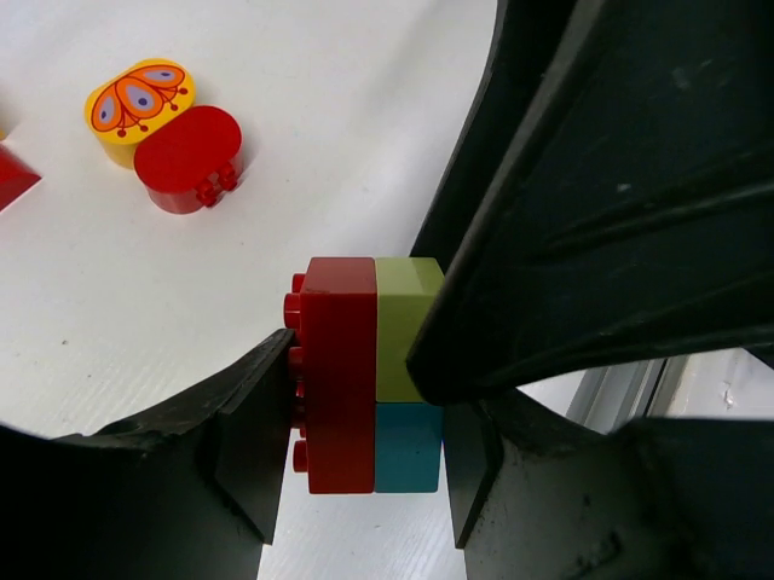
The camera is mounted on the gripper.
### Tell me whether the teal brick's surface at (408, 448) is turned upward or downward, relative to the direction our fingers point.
Up.

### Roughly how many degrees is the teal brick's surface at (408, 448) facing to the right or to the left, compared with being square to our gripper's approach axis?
6 degrees right.

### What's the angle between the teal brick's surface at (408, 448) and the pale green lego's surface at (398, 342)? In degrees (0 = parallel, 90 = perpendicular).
1 degree.

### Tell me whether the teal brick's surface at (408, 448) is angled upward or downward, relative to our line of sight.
Down.

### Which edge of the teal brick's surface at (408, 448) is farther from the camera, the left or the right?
Right.

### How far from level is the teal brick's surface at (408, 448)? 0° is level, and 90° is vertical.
32 degrees.

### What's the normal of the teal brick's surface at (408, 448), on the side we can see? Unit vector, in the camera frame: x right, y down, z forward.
x=0.08, y=0.30, z=-0.95

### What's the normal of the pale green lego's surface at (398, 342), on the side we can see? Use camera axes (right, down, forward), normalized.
x=0.07, y=0.29, z=-0.96

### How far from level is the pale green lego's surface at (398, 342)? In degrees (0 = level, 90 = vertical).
31 degrees.

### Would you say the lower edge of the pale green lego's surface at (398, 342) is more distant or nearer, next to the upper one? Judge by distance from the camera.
More distant.

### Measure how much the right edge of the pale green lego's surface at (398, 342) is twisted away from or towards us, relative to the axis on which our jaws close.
4 degrees away.

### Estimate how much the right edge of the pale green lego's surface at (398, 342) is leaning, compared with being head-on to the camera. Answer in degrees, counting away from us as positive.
6

